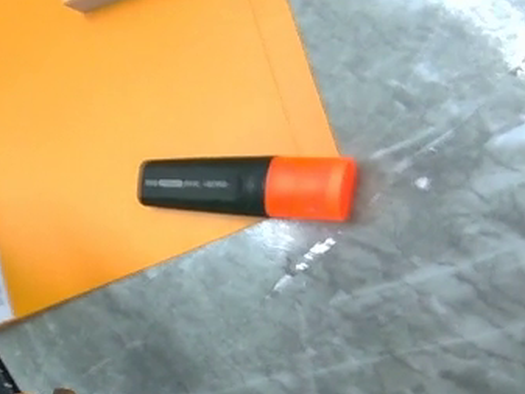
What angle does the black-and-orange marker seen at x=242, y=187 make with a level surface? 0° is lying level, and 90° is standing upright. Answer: 2°
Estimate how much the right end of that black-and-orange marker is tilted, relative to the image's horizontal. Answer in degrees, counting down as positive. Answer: 1
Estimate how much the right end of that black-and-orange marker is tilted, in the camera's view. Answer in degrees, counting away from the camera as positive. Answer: -29
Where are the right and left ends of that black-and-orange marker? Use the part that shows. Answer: x=354, y=189 and x=140, y=186
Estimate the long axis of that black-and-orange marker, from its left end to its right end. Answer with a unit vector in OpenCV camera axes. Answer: x=0.89, y=0.05, z=-0.45
